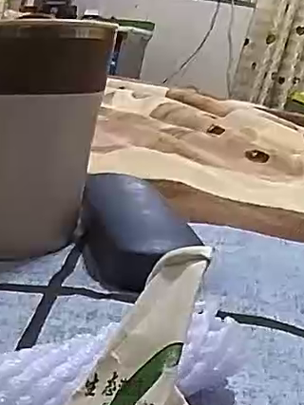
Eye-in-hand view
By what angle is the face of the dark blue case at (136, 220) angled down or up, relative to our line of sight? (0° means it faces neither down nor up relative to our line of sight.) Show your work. Normal (right, down, forward): (0.13, -0.93, -0.35)
Result: up by 68 degrees
